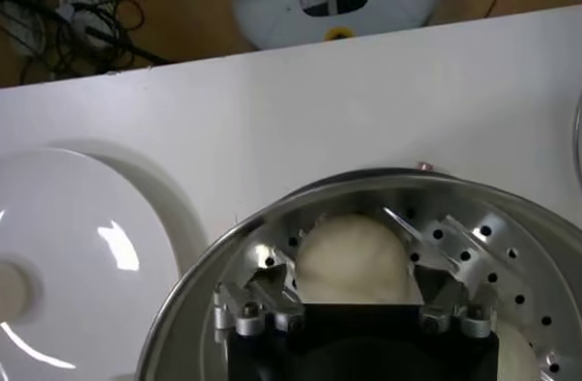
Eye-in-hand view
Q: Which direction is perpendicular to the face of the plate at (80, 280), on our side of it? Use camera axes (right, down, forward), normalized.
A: [-0.22, 0.10, -0.97]
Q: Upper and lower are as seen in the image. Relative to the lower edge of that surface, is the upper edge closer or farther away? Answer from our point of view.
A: closer
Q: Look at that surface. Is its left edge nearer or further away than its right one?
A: further away
